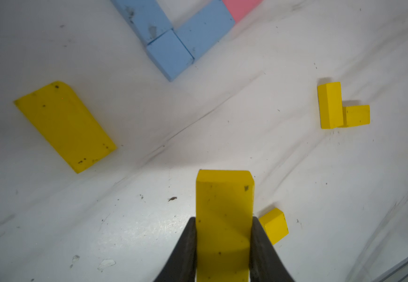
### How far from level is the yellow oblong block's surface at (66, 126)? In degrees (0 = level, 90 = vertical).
1 deg

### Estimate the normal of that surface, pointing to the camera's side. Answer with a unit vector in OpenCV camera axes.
x=0.24, y=0.06, z=-0.97

